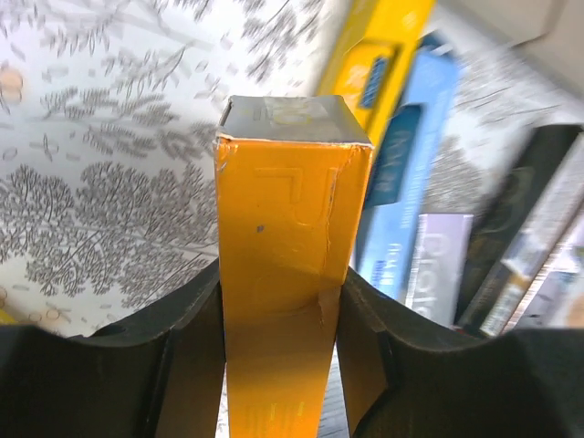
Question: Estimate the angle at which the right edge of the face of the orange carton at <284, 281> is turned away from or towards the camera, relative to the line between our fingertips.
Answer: 4 degrees away from the camera.

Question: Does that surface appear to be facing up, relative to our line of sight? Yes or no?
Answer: No.

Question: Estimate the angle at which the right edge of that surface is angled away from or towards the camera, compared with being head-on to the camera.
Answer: 5 degrees away from the camera.

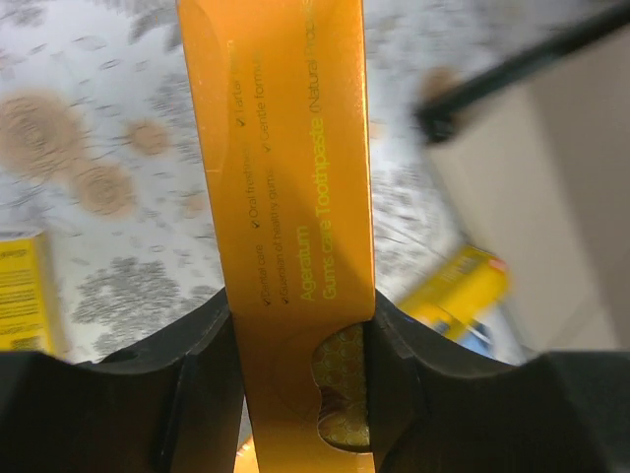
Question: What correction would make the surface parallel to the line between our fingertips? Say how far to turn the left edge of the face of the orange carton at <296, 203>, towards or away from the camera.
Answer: 0 degrees.

